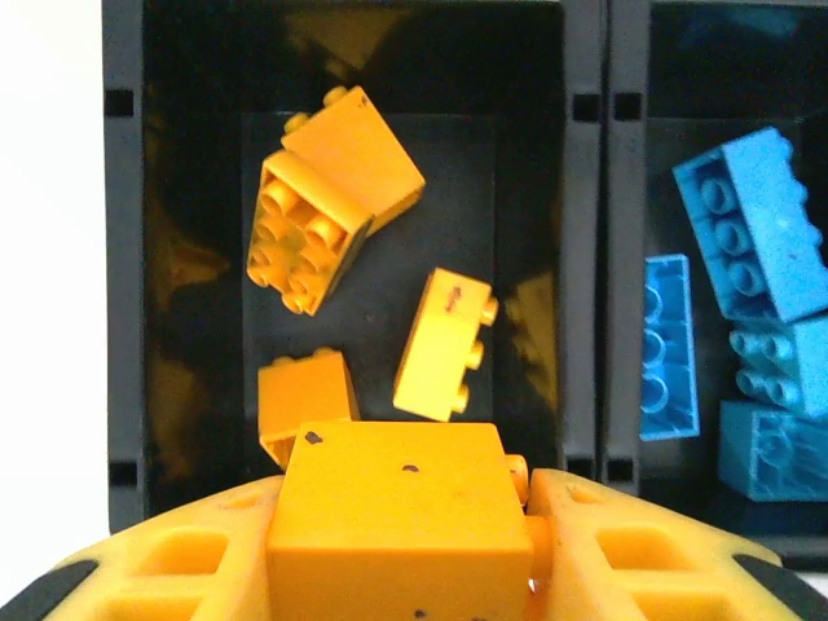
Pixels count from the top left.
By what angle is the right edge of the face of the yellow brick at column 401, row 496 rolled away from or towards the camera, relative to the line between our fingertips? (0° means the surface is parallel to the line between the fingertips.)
Away by 3 deg
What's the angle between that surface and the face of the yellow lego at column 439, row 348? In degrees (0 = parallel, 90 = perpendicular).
68 deg
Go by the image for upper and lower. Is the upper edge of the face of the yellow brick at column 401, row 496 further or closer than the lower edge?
Further
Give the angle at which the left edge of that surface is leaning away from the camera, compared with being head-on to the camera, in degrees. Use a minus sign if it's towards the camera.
-3
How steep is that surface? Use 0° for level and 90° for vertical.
69 deg
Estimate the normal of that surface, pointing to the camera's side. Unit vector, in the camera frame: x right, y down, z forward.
(0.05, -0.92, -0.40)
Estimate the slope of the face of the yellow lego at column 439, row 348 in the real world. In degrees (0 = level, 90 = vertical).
1 deg
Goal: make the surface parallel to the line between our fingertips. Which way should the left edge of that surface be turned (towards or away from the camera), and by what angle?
Turn it away from the camera by 2 deg
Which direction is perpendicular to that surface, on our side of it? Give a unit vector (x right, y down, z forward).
(0.04, 0.03, -1.00)
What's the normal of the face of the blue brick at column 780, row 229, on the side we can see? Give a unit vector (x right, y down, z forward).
(0.02, 0.04, -1.00)
